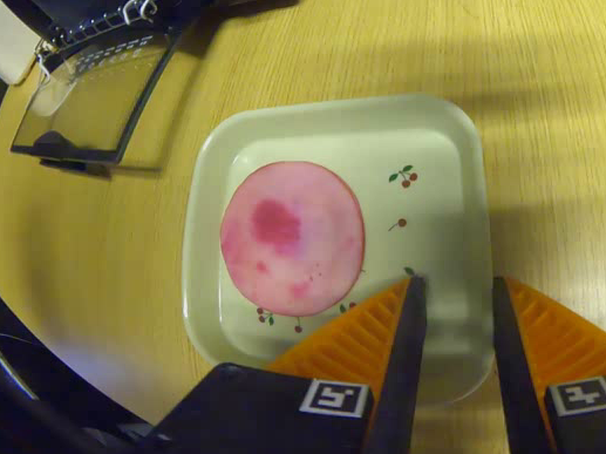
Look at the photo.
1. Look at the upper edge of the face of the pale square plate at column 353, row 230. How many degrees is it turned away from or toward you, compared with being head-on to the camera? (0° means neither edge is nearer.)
8° away from me
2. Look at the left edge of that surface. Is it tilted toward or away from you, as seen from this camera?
Away from me
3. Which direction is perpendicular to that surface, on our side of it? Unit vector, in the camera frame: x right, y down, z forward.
(-0.45, -0.15, -0.88)
